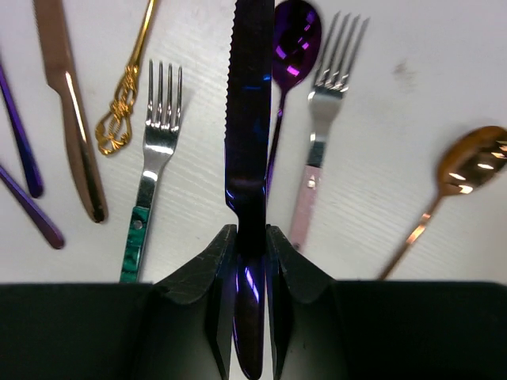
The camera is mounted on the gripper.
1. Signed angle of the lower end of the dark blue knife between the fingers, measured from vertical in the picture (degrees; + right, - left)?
1
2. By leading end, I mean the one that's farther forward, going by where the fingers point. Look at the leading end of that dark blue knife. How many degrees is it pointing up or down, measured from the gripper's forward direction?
up by 53 deg
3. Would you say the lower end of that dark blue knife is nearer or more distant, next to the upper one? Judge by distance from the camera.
more distant
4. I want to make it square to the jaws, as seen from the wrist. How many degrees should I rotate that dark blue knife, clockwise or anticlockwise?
0 deg
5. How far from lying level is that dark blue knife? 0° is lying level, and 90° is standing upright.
7 deg
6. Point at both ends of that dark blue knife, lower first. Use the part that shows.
(x=251, y=378) and (x=246, y=0)
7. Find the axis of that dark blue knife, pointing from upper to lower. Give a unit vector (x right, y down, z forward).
(0.01, 0.98, 0.20)
